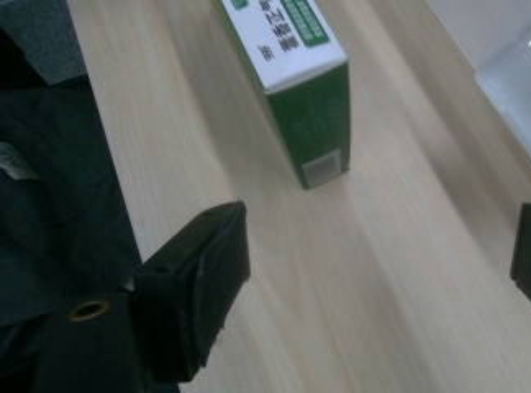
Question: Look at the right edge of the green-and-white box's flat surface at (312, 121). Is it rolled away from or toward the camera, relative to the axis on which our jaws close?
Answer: away from the camera

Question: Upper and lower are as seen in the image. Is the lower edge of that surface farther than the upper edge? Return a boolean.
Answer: true

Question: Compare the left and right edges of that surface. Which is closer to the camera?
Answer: the left edge

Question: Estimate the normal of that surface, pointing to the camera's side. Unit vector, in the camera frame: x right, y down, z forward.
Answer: x=0.39, y=0.84, z=-0.38

